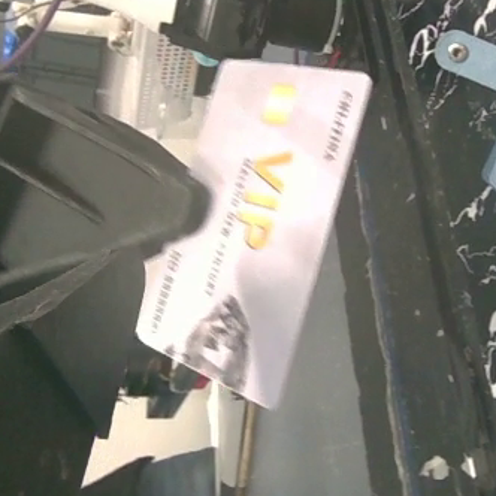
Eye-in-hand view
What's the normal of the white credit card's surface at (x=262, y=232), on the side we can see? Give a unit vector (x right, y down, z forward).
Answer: (-0.64, -0.14, -0.75)
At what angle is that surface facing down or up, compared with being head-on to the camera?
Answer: Up by 12°
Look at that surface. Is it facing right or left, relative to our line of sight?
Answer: Left
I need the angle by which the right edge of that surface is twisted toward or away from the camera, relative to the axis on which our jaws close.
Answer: Toward by 34°
